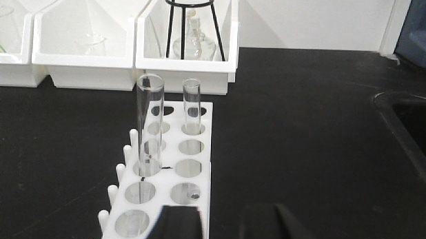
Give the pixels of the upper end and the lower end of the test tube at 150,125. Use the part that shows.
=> 150,73 and 149,175
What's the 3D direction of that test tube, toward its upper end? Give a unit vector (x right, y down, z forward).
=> (0.14, -0.73, -0.67)
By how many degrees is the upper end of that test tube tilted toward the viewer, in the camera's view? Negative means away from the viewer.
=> 45
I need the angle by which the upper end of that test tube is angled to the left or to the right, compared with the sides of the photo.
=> 0°
